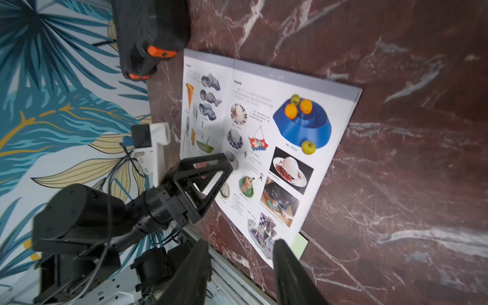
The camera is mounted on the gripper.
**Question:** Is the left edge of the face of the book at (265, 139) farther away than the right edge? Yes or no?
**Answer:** yes

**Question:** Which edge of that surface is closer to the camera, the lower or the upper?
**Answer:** upper

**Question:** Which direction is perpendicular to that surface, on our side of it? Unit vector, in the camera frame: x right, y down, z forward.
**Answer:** [-0.72, 0.17, -0.67]

